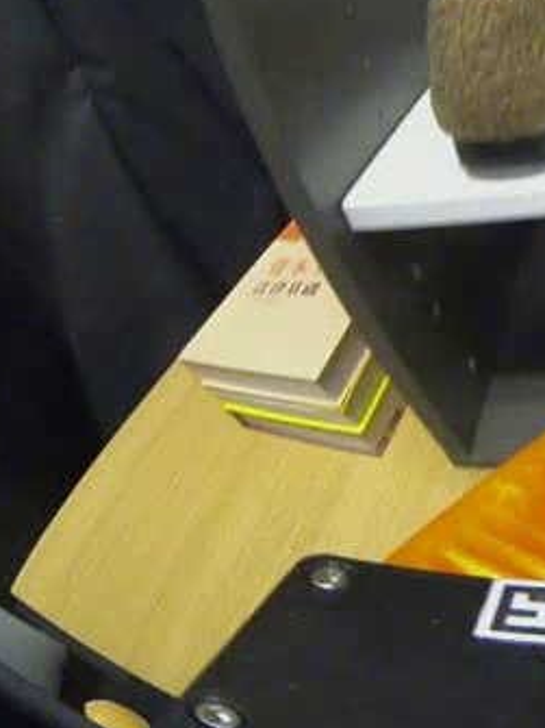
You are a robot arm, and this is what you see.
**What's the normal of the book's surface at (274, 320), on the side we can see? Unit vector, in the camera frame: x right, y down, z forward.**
[-0.46, -0.65, -0.60]

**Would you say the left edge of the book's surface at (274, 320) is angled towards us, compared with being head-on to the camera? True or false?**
false

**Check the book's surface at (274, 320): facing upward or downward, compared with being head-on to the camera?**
up

